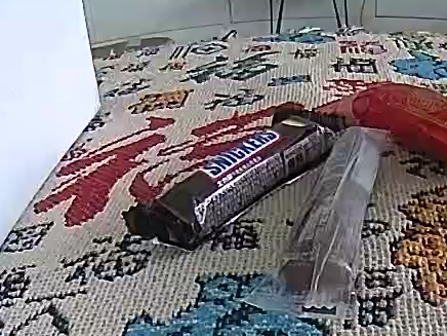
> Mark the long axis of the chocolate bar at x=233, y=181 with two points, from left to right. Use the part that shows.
x=142, y=246 and x=328, y=121
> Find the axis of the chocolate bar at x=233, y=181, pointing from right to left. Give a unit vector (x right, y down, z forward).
x=-0.61, y=0.40, z=-0.68
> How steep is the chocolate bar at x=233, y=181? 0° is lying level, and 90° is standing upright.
1°
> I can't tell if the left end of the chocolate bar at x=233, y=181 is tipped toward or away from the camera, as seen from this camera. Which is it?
toward
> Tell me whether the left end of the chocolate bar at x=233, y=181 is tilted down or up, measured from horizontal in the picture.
down
